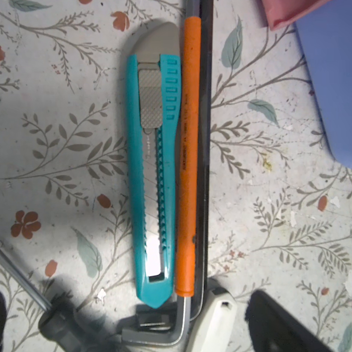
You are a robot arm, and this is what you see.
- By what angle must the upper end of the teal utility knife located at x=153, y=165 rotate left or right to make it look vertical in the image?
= Turn it 1° left
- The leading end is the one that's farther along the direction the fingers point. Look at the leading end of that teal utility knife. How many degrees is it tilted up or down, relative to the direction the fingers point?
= 68° up
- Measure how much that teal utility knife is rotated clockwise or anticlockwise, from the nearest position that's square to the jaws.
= 0°
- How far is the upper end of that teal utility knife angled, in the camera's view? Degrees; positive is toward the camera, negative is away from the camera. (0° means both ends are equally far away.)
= 6
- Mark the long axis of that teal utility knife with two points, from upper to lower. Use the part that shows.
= x=155, y=23 and x=151, y=307
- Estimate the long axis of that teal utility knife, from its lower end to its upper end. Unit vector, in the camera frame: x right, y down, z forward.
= [0.02, -0.99, -0.12]
